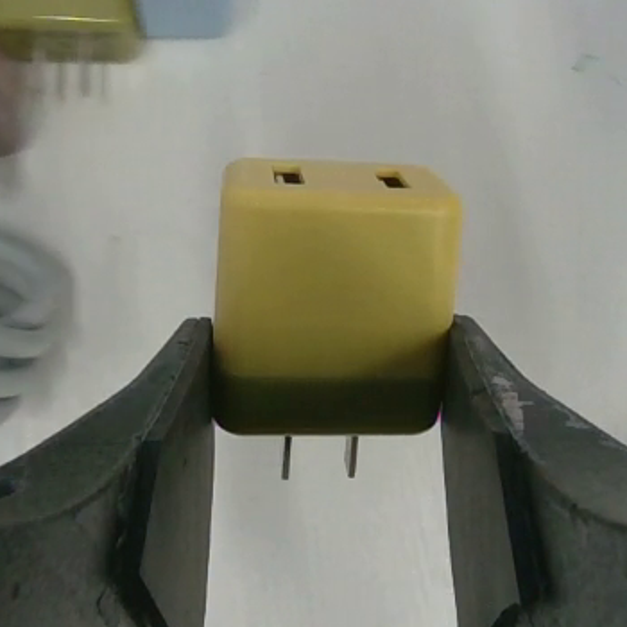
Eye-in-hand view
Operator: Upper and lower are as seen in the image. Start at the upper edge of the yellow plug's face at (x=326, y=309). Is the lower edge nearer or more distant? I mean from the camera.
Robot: more distant
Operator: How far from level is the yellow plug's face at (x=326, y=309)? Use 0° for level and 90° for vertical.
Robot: 26 degrees
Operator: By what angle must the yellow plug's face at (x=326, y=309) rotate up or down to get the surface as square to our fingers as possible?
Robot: turn it down by 36 degrees
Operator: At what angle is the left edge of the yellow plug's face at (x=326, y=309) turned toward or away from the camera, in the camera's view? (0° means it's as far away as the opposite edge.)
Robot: toward the camera by 1 degree
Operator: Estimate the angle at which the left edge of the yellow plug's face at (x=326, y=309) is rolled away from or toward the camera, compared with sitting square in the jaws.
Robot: toward the camera by 2 degrees
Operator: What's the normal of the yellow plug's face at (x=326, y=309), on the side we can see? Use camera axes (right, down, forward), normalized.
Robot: x=0.00, y=0.34, z=-0.94
